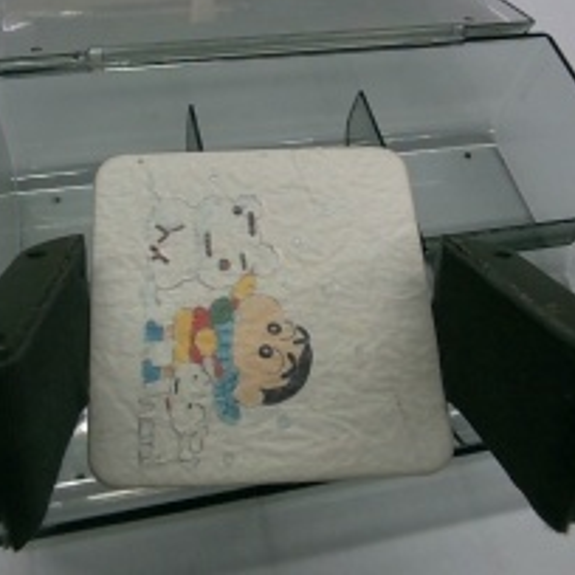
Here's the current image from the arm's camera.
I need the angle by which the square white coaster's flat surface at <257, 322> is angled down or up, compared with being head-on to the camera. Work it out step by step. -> Normal (right, down, forward): x=0.13, y=-0.26, z=-0.96
Result: 12° up
